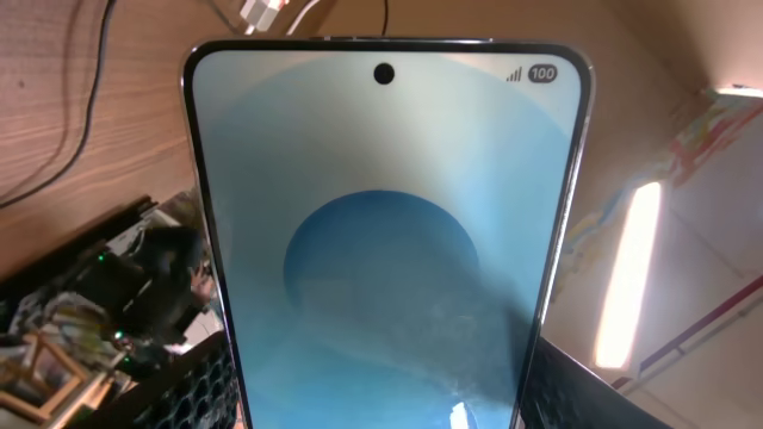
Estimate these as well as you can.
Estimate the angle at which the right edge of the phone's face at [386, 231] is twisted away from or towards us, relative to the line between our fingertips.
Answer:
1 degree towards
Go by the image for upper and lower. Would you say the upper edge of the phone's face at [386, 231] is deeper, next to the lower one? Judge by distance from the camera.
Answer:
No
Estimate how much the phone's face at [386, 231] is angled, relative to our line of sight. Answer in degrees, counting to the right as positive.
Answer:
0
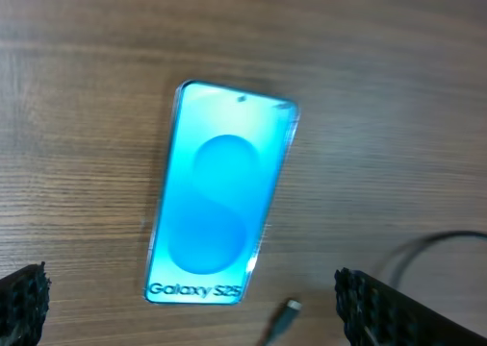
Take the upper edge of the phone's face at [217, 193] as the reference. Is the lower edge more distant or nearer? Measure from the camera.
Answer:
More distant
